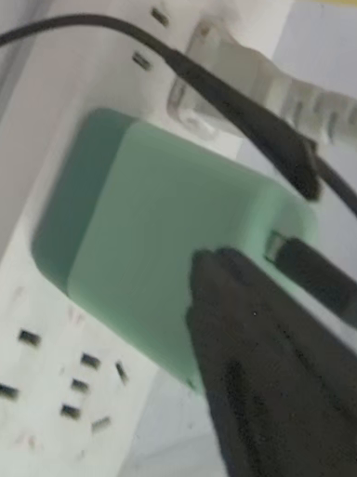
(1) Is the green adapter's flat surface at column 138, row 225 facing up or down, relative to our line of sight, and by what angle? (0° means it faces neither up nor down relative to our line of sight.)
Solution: Up by 12 degrees
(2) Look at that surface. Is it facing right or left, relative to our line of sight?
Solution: Left
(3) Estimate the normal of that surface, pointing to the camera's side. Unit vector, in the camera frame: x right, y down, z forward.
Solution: x=-0.39, y=-0.17, z=-0.91
